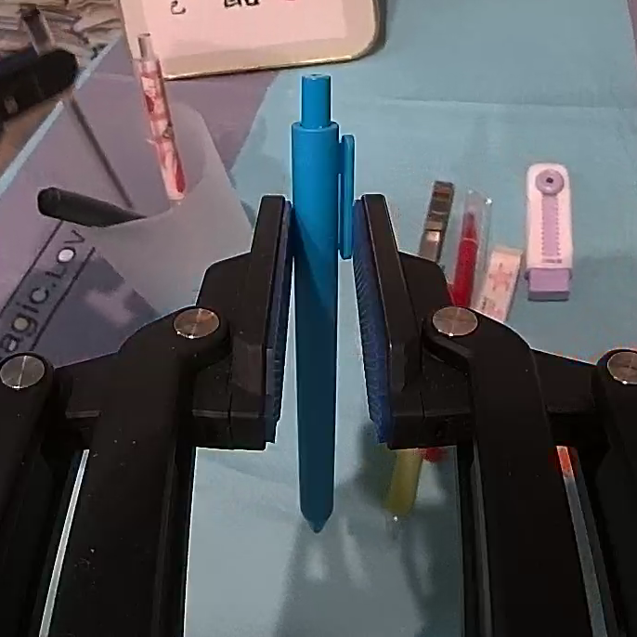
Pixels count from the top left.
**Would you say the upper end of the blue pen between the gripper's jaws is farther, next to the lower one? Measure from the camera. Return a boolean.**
False

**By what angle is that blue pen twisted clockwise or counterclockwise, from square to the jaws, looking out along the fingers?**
0 deg

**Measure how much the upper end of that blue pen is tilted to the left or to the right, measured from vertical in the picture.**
Right by 1 deg

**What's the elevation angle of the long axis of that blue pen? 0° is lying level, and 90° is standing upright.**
55 deg

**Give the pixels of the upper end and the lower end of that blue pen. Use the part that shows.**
(320,75) and (315,531)

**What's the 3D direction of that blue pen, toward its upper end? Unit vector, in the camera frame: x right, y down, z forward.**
(0.01, -0.85, -0.53)

